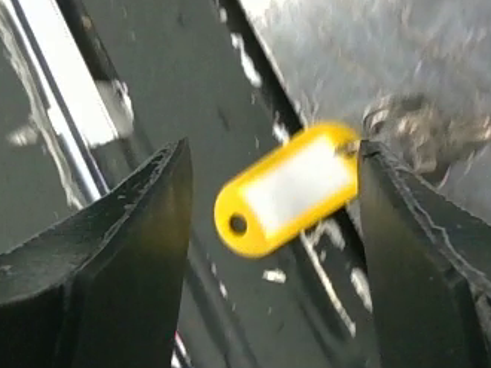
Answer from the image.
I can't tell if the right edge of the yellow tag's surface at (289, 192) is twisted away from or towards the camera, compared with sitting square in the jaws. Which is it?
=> towards
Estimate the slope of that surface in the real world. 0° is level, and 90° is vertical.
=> 2 deg
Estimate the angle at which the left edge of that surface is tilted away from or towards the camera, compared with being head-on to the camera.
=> 18 deg away
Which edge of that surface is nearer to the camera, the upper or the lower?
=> upper
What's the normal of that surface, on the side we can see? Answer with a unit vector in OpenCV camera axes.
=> (-0.36, 0.12, -0.92)
